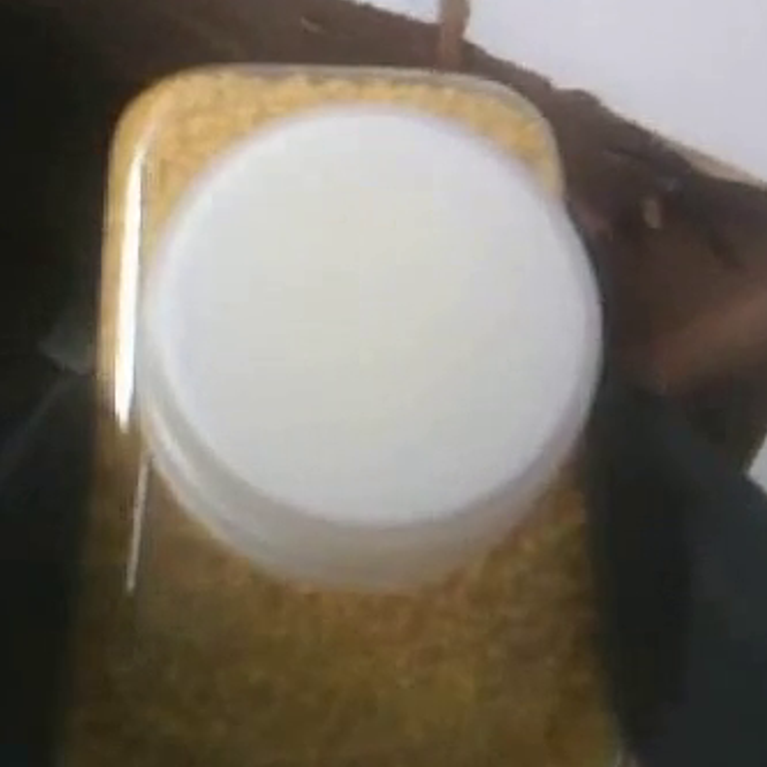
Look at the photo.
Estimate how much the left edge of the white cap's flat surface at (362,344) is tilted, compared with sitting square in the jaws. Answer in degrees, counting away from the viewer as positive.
-2
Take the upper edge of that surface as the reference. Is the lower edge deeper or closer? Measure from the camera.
closer
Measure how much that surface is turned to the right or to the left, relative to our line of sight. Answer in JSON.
{"direction": "right", "degrees": 4}
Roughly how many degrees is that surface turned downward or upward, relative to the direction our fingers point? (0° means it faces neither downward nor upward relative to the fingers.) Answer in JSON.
{"direction": "up", "degrees": 37}
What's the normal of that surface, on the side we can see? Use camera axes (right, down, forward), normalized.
[0.09, -0.11, -0.99]
